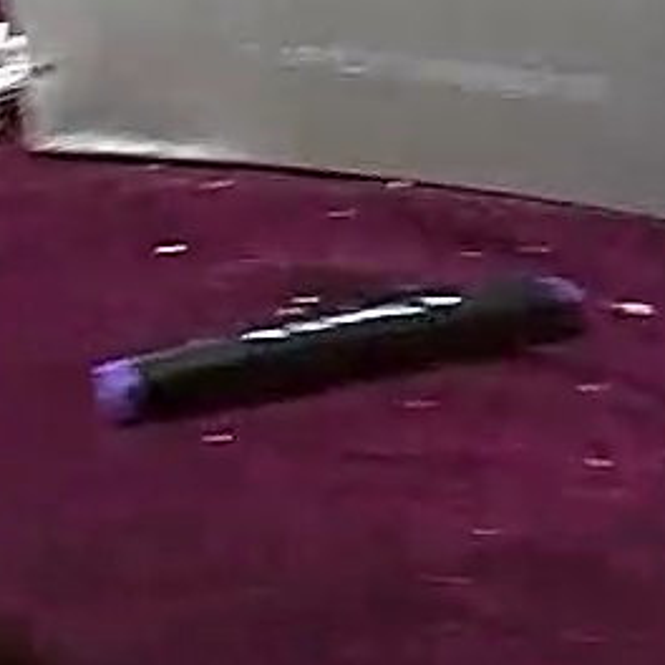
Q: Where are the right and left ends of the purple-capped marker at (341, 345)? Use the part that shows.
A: (584, 301) and (97, 398)
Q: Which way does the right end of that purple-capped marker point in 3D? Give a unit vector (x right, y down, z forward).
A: (0.87, -0.20, 0.44)
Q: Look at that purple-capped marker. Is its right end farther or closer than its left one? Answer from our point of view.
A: Farther
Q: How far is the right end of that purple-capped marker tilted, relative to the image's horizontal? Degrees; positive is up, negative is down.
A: 11
